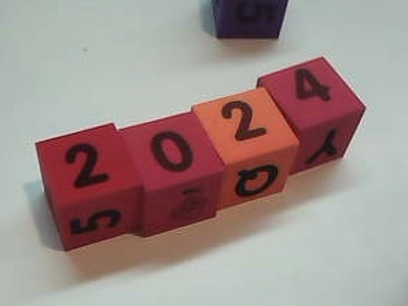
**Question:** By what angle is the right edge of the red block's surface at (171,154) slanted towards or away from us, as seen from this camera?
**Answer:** 5° away.

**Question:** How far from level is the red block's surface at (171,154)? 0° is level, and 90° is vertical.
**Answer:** 0°.

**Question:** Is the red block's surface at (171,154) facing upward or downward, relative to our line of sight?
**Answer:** Up.

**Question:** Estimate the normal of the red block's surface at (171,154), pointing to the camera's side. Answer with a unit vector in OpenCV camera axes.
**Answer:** (0.10, -0.62, -0.78)

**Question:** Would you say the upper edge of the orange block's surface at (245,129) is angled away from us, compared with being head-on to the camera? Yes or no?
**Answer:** Yes.

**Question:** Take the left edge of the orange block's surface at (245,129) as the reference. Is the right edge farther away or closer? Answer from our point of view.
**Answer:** Farther away.

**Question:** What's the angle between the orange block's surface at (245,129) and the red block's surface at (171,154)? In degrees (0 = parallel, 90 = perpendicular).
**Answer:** 1°.

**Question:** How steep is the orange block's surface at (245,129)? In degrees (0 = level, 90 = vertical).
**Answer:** 1°.

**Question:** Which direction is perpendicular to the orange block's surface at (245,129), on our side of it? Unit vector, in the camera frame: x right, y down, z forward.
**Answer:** (0.10, -0.61, -0.79)

